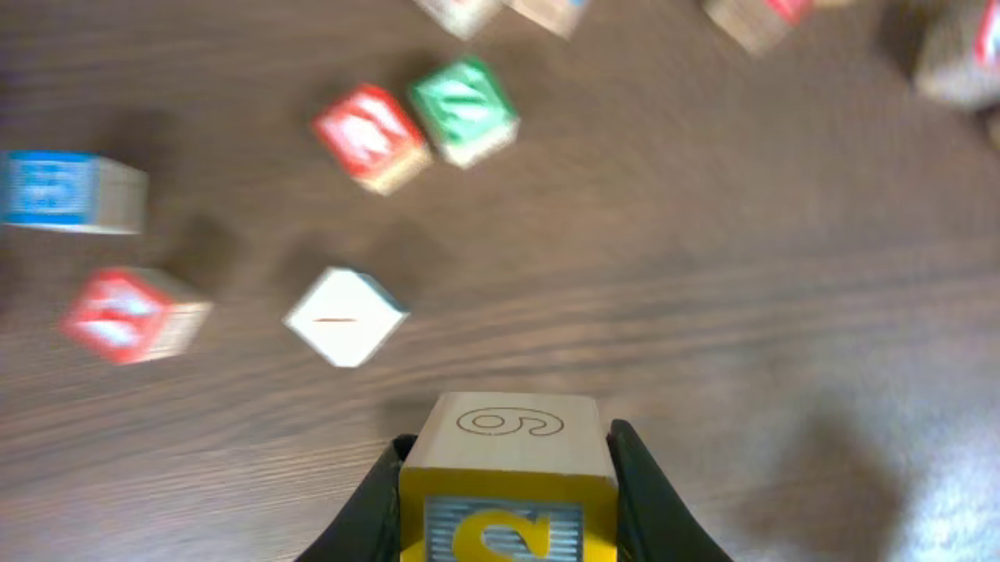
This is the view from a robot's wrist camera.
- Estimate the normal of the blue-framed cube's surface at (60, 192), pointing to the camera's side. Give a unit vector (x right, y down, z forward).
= x=0.02, y=-0.01, z=-1.00
